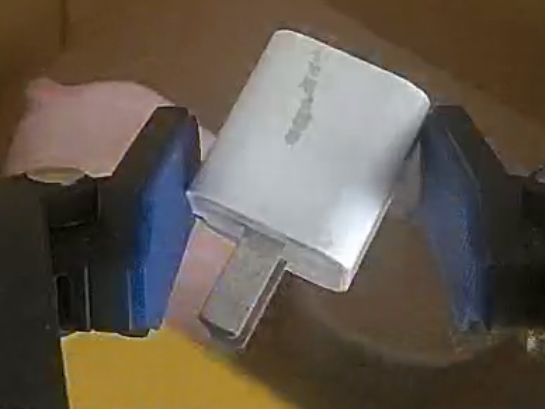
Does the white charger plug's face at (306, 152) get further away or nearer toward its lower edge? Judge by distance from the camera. Nearer.
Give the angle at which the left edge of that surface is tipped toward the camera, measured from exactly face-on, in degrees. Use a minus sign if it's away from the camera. 3
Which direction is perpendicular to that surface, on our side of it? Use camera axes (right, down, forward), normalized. (0.01, -0.19, -0.98)
